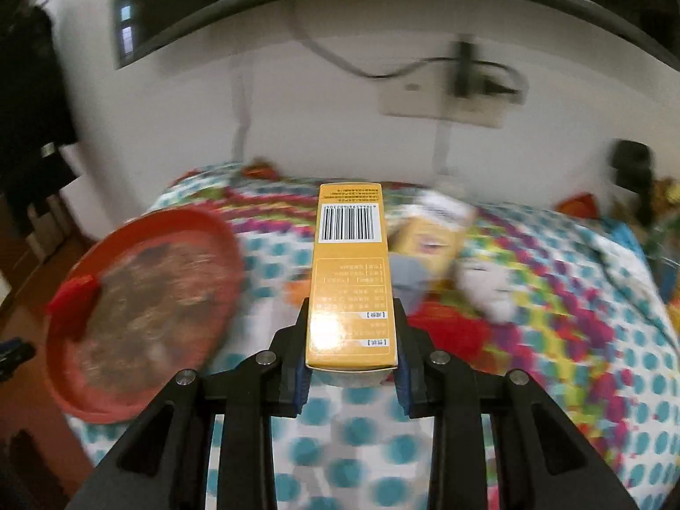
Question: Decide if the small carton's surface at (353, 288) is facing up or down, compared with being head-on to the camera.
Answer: up

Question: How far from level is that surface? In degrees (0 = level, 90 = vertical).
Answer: 17 degrees

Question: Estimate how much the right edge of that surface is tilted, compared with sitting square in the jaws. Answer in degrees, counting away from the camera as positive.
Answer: -1

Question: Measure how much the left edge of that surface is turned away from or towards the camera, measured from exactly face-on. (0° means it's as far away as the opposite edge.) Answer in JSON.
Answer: {"direction": "away", "degrees": 1}

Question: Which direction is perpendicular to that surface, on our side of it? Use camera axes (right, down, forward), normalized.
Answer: [-0.05, -0.49, -0.87]

